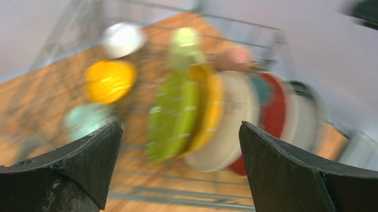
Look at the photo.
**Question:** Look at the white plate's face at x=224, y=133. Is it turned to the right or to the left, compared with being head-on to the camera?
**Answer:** left

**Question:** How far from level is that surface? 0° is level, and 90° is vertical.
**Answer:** 65°

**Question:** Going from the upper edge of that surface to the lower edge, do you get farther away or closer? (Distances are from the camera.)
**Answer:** closer

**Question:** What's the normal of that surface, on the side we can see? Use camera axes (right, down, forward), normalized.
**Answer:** (-0.82, -0.35, -0.45)

